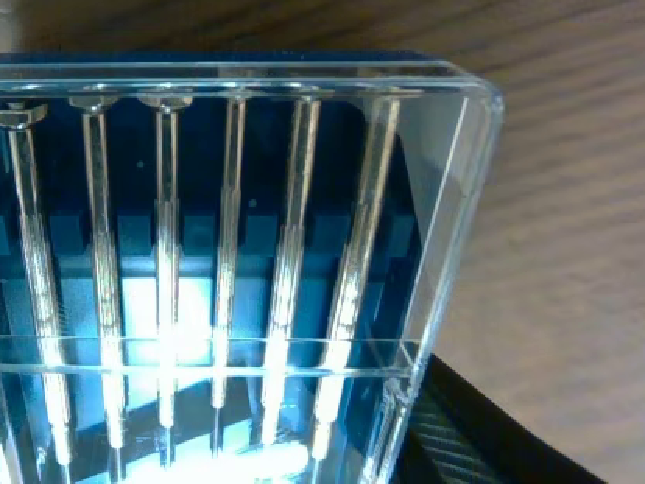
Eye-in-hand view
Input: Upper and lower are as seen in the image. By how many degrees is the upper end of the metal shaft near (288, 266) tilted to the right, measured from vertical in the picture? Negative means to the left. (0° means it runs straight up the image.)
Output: 7
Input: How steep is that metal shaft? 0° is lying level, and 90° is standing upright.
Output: 4°
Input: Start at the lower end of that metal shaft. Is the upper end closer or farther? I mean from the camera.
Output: closer
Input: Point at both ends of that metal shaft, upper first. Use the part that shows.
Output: (308, 98) and (266, 443)
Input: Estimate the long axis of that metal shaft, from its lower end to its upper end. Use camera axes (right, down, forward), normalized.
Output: [0.14, -0.88, -0.45]
